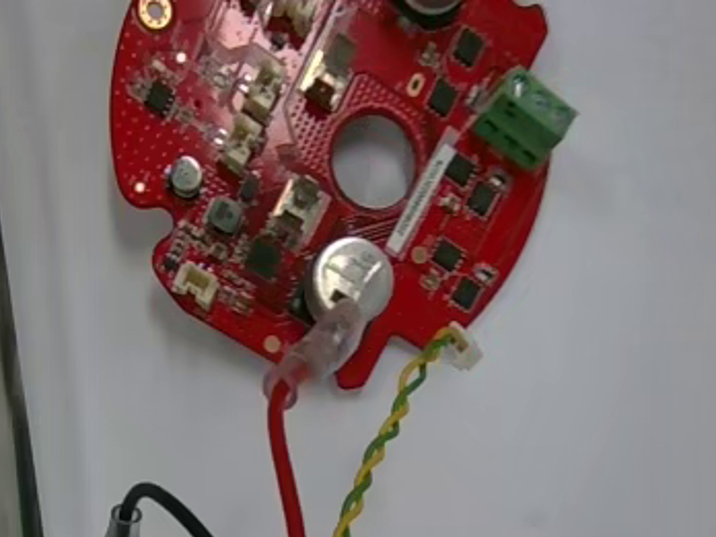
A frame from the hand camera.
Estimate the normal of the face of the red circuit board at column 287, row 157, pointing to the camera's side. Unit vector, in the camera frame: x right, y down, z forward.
(0.21, -0.18, -0.96)
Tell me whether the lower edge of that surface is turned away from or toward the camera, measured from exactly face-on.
Toward.
